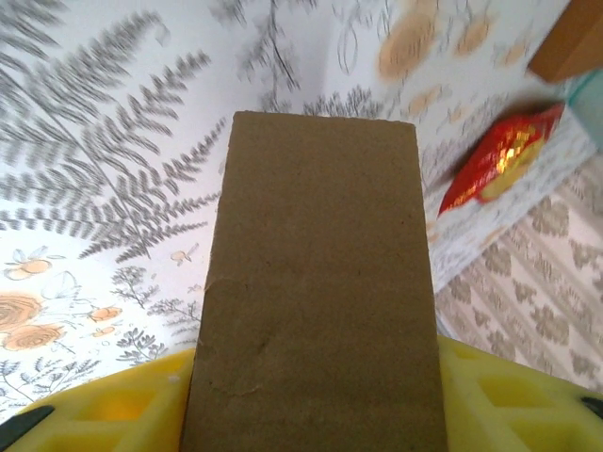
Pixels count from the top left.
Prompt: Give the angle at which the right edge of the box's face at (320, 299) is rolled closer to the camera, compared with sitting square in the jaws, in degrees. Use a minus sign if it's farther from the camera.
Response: -3

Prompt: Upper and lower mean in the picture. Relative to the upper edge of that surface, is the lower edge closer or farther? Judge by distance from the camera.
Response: Closer

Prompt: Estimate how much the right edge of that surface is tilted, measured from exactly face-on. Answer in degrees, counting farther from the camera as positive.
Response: 5

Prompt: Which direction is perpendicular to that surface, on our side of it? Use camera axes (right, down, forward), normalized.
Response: x=0.03, y=-0.35, z=-0.94

